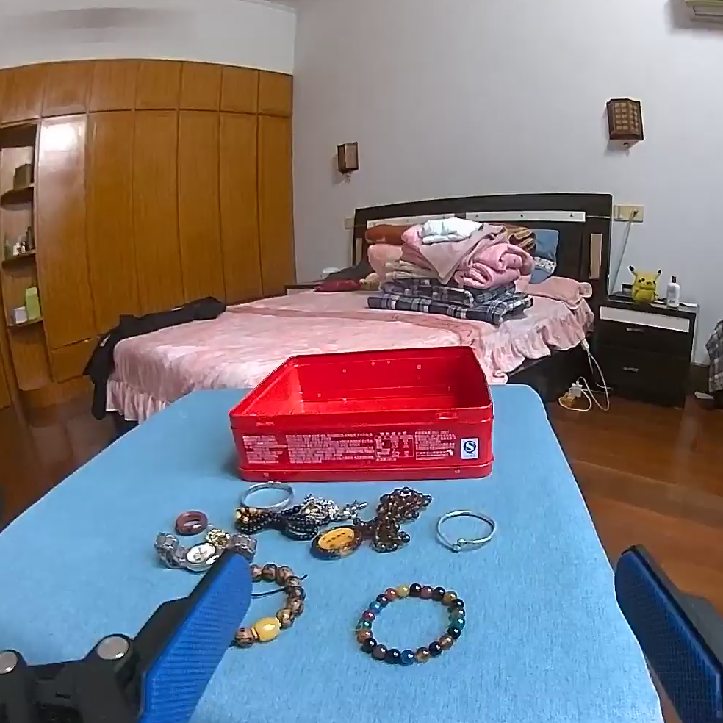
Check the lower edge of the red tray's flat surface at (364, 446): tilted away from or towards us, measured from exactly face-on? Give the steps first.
Normal (right, down, forward): x=-0.14, y=0.23, z=-0.96
Result: away
